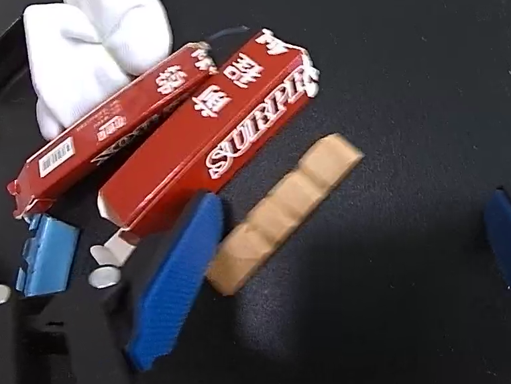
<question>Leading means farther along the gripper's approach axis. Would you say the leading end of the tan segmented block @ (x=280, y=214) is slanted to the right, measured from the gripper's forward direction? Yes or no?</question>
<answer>yes</answer>
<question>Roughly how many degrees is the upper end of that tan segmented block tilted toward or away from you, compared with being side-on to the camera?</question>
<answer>1° away</answer>
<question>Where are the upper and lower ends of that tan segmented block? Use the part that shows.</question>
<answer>(x=348, y=140) and (x=211, y=286)</answer>
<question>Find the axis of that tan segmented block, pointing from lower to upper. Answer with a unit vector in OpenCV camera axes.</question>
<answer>(0.69, -0.72, 0.02)</answer>
